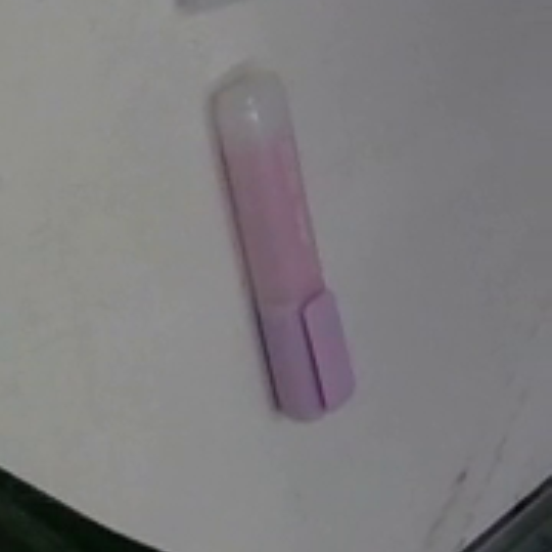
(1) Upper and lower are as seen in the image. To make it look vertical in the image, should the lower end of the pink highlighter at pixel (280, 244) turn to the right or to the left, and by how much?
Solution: Turn it to the left by 14°
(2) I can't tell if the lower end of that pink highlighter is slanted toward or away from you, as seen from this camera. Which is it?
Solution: Away from me
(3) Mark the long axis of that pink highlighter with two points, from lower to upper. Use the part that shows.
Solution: (322, 417) and (237, 73)
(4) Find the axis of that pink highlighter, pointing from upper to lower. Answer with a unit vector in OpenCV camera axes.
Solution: (0.20, 0.89, 0.41)
